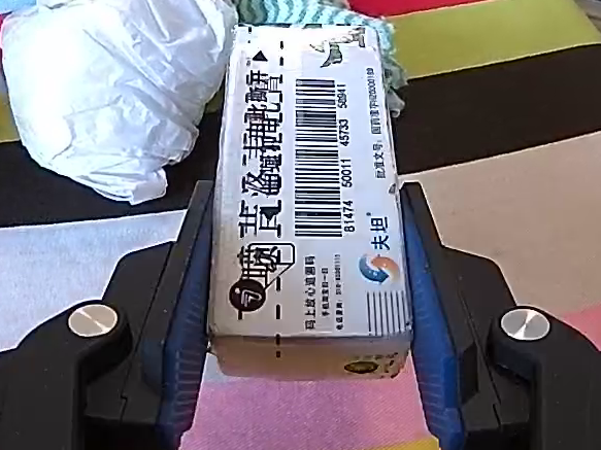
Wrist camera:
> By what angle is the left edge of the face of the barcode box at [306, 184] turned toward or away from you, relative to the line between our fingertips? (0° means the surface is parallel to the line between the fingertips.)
0°
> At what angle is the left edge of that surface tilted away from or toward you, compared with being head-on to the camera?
0°
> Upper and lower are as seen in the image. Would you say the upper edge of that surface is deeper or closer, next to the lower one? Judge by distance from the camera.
deeper
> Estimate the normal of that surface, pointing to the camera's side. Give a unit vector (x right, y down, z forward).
[-0.01, -0.48, -0.88]
